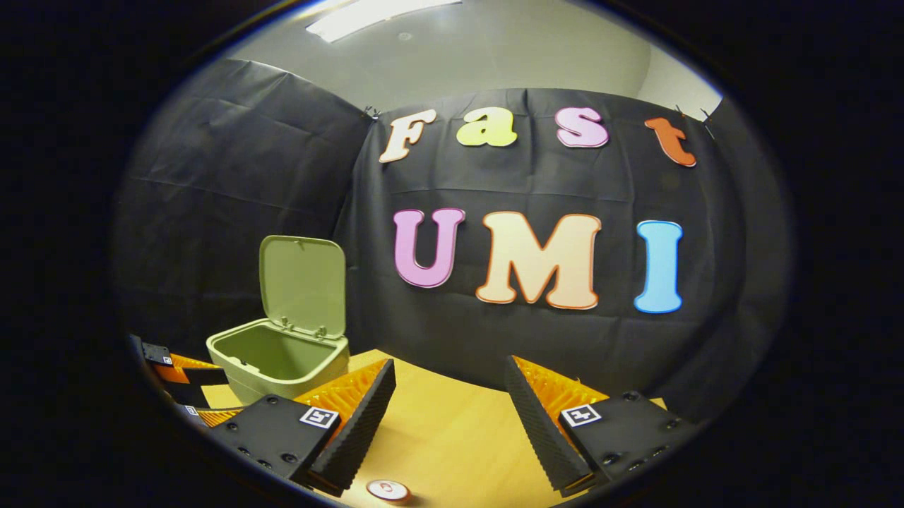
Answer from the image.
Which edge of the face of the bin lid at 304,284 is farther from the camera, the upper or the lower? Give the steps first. Normal (right, down, forward): [0.08, 0.08, -0.99]
Result: lower
